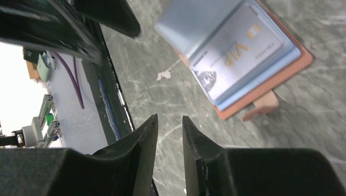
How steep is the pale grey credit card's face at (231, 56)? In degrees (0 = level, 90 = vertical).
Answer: 2 degrees
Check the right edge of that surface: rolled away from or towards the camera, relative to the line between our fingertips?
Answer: towards the camera
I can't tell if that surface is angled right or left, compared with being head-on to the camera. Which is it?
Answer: left
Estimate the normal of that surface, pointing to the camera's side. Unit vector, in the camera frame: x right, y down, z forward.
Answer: [-0.70, 0.08, -0.71]
